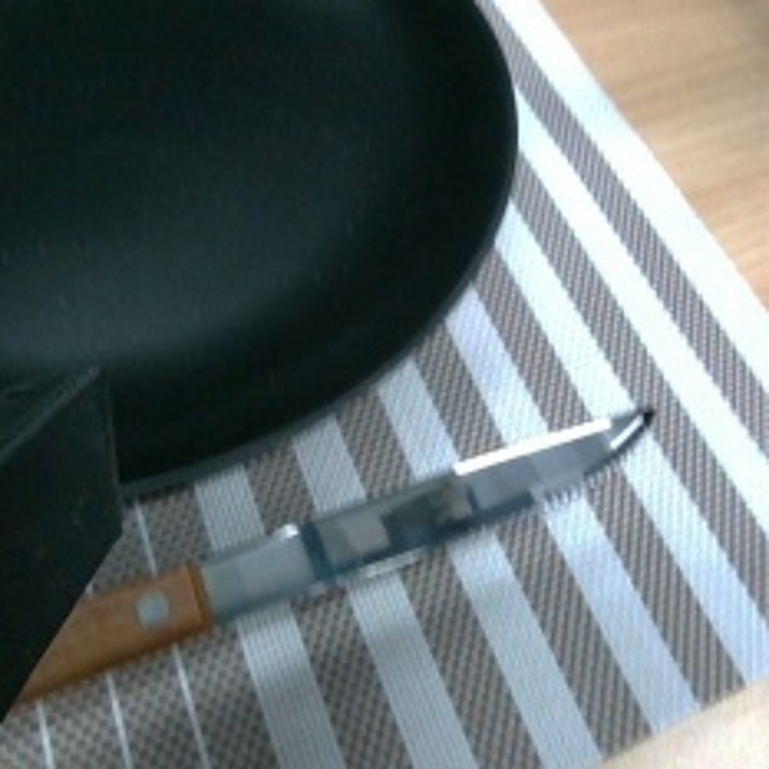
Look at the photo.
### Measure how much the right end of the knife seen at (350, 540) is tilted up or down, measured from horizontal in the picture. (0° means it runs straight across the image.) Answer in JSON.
{"direction": "up", "degrees": 21}

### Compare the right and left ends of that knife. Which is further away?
Right.

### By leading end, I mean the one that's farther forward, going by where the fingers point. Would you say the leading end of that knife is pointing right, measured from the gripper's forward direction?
Yes.

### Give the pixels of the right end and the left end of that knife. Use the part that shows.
(653, 425) and (13, 666)

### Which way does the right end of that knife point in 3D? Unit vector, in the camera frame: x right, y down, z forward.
x=0.91, y=-0.28, z=0.31

